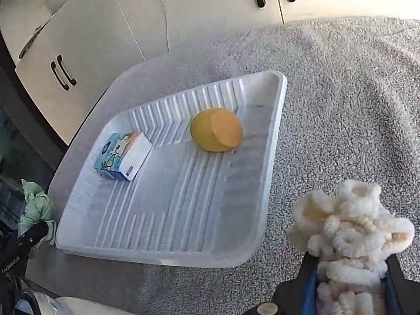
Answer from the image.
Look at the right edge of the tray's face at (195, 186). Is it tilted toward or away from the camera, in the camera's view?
Toward
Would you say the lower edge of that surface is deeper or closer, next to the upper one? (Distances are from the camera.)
Closer
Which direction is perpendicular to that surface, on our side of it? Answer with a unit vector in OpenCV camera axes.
(-0.46, -0.62, -0.64)
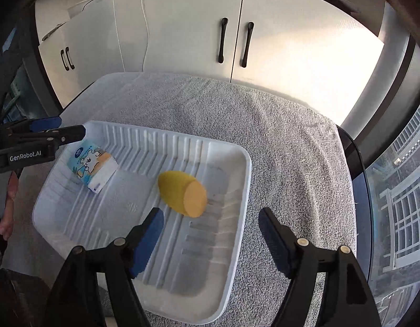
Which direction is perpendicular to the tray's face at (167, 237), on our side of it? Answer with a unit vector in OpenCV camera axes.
(0.05, -0.55, -0.83)
